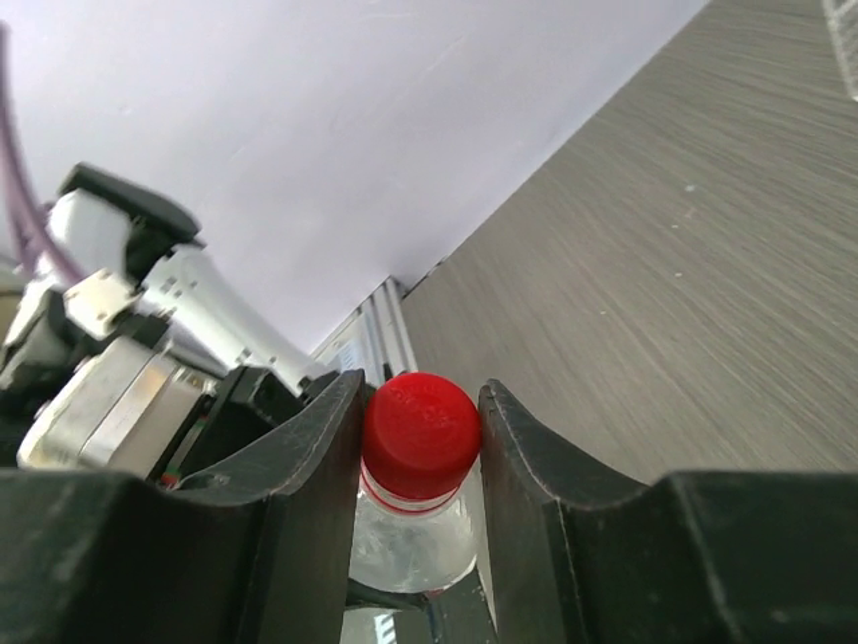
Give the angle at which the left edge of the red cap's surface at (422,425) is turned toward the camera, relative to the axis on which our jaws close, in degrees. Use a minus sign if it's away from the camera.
5
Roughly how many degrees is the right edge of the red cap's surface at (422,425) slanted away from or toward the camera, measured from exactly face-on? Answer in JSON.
{"direction": "away", "degrees": 5}
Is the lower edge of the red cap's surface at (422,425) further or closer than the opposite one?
Closer
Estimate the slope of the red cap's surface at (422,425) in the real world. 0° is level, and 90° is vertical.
50°
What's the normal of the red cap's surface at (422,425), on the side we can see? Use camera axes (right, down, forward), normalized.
(0.10, -0.54, -0.84)
